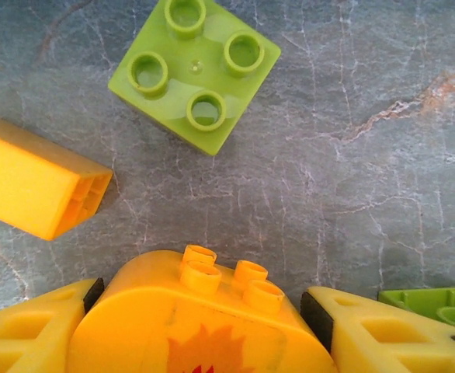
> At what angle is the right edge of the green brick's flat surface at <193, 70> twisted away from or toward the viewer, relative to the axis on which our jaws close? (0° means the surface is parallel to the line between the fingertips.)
Away from the viewer by 6 deg
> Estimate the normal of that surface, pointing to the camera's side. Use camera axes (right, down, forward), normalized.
(0.16, 0.07, -0.98)
